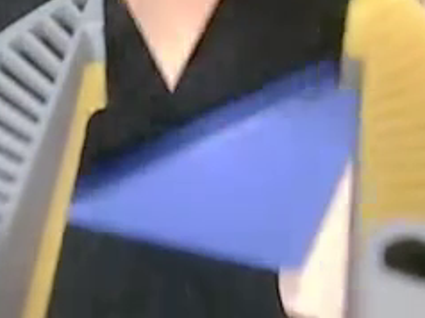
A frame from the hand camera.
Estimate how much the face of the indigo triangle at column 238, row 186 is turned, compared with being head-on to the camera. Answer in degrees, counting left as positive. -10
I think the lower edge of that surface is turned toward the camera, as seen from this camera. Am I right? nope
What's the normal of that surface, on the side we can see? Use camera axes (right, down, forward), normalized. (0.12, 0.57, -0.81)
